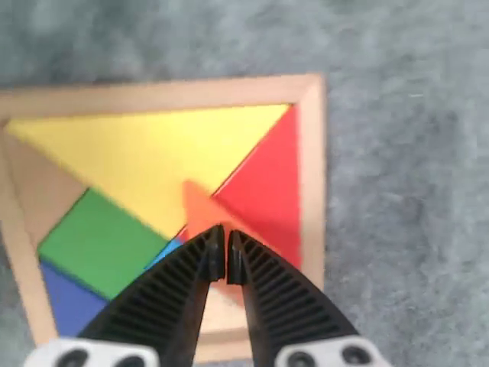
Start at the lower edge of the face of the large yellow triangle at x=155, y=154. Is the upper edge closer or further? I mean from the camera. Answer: Closer
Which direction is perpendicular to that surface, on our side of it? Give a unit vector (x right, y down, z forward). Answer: [0.11, 0.24, -0.97]
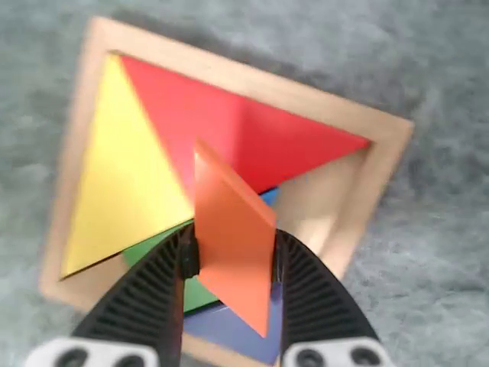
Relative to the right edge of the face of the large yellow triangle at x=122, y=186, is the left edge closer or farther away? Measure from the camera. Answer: Farther away
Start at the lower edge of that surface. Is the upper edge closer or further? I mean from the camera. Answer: Closer
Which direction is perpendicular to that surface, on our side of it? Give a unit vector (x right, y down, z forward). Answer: [-0.23, 0.19, -0.96]
